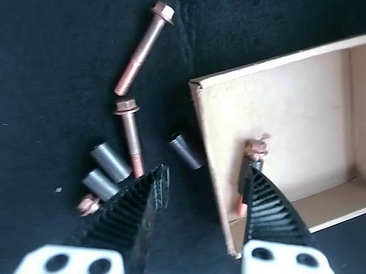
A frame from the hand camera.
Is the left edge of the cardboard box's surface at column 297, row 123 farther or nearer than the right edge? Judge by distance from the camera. nearer
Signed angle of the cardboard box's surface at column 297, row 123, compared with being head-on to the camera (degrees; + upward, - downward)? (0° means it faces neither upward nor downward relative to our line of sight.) -14
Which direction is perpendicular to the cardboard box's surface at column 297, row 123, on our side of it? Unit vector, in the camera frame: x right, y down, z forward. [0.17, 0.25, -0.95]
